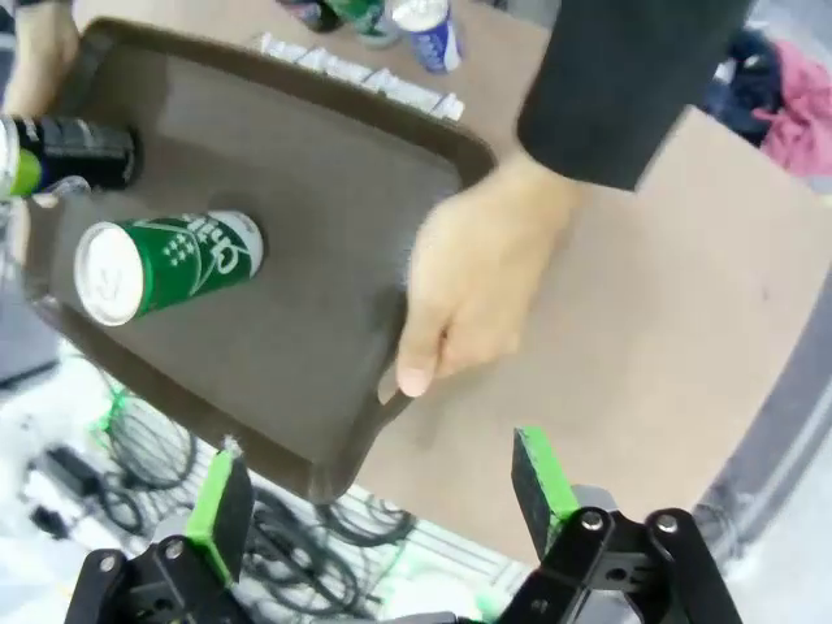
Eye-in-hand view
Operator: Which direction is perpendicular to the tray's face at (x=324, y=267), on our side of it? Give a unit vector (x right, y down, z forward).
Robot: x=-0.12, y=0.20, z=-0.97
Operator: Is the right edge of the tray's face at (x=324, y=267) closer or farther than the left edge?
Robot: Closer.
